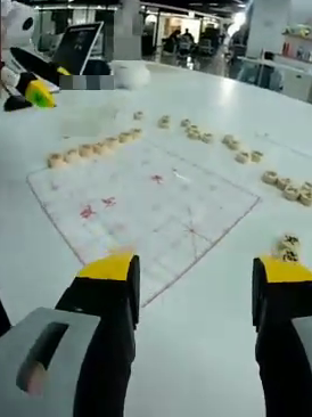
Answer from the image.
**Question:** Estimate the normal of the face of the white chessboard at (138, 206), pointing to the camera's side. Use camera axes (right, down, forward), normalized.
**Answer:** (0.02, -0.75, -0.66)

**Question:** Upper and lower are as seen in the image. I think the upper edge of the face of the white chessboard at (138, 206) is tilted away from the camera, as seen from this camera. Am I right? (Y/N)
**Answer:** Y

